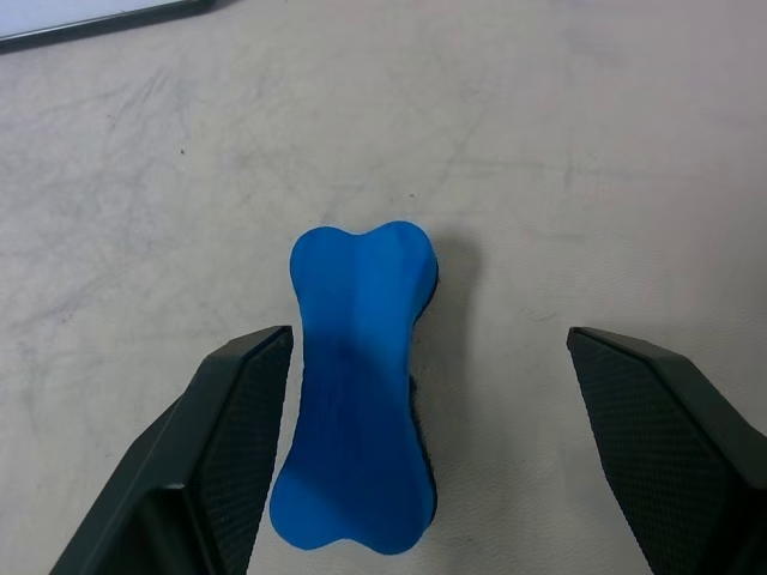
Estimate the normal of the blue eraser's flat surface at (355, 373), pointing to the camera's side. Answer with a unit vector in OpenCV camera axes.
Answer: x=-0.11, y=-0.38, z=-0.92
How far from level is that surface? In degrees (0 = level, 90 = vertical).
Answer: 5 degrees
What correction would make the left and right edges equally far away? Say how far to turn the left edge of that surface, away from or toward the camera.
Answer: Turn it toward the camera by 10 degrees
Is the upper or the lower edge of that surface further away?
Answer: The upper edge
